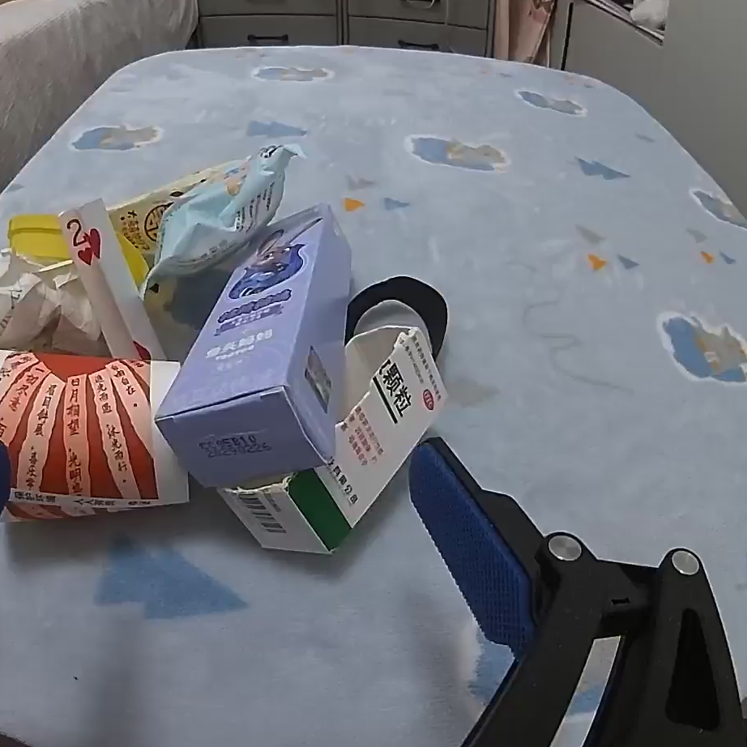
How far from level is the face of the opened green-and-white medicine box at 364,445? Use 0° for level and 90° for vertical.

54 degrees.

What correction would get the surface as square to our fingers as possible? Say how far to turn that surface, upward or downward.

Turn it 19 degrees down.

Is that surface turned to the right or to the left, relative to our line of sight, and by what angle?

48 degrees right.

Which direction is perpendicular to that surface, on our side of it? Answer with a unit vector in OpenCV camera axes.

x=0.75, y=0.05, z=-0.66

